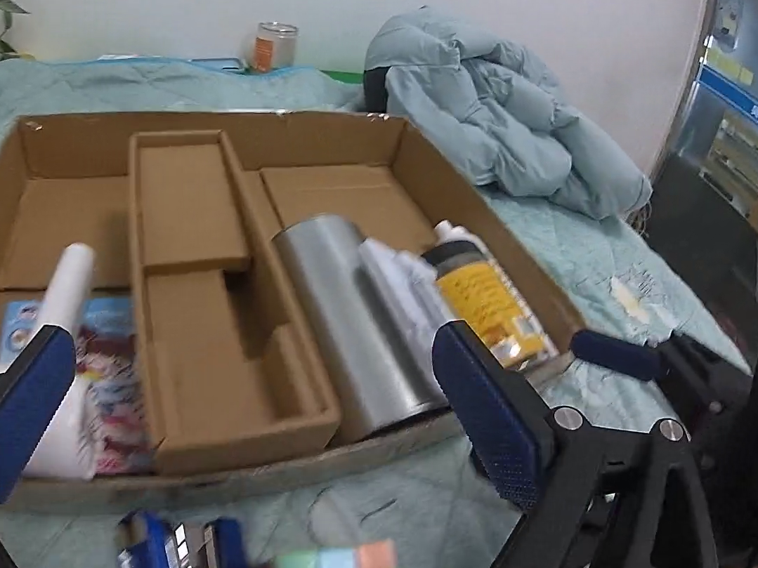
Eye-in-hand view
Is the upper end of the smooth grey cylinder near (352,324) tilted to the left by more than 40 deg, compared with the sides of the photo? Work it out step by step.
Ends: upper (306,218); lower (395,430)
Result: no

